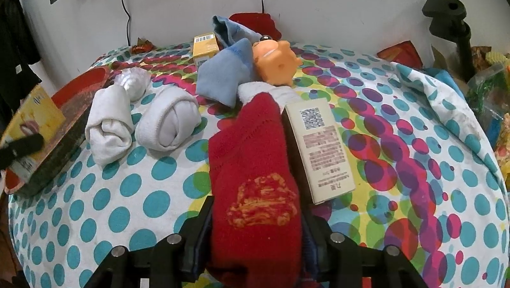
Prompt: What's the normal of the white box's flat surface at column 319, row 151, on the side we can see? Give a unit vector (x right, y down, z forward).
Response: [0.02, -0.27, -0.96]

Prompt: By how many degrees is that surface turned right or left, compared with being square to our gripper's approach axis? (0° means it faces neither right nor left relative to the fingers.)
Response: right by 1°

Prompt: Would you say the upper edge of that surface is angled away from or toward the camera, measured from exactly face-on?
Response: away

